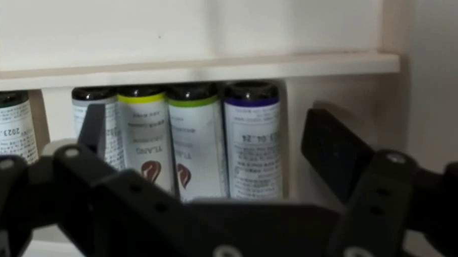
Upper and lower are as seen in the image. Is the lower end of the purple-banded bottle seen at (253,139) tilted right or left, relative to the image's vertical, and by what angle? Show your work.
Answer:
Ends: lower (256,200); upper (250,81)
Result: 3 deg right
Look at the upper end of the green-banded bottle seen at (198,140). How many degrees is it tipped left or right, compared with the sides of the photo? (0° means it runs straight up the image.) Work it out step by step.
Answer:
Ends: upper (191,84); lower (205,199)
Result: 7 deg left
